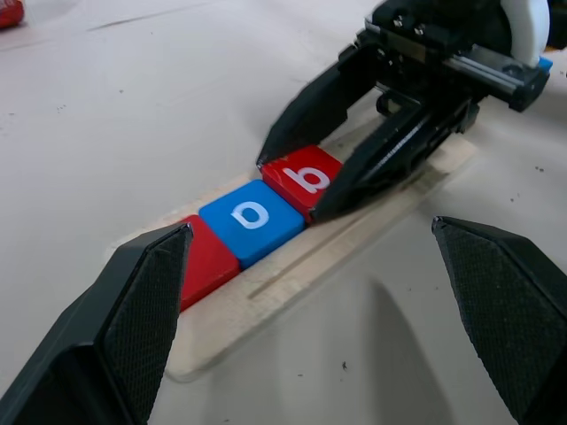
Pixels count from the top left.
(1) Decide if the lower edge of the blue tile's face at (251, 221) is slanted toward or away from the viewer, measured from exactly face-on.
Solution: Toward.
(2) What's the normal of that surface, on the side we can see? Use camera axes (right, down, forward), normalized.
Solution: x=0.00, y=-0.66, z=-0.75
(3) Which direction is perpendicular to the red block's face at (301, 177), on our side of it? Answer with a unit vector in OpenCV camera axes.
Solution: x=0.04, y=-0.69, z=-0.72
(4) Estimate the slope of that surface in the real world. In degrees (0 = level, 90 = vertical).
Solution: 2°.
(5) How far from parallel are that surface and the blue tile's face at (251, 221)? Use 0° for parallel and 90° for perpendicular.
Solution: 3°.
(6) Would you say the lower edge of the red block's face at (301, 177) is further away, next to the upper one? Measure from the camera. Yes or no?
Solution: No.
